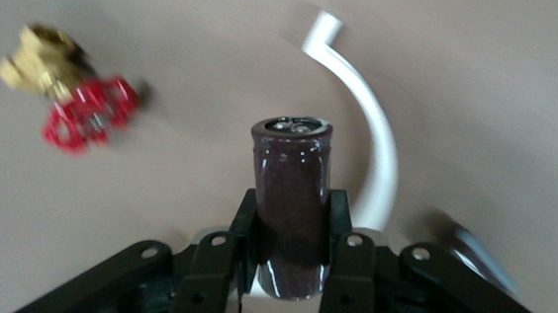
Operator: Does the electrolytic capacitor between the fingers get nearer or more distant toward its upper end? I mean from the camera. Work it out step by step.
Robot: Ends: upper column 289, row 116; lower column 295, row 299
Axis, lower to upper (right, down, forward): (-0.04, -0.95, -0.30)
Result: nearer
